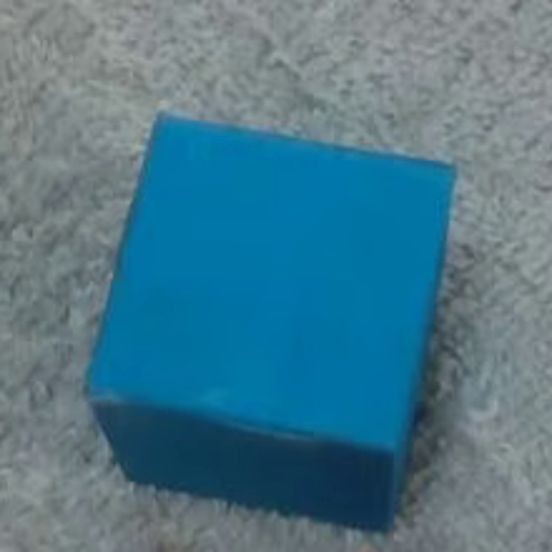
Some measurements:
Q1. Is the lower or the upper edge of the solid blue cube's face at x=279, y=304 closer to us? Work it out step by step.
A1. Normal (right, down, forward): (-0.03, -0.38, -0.92)
Result: lower

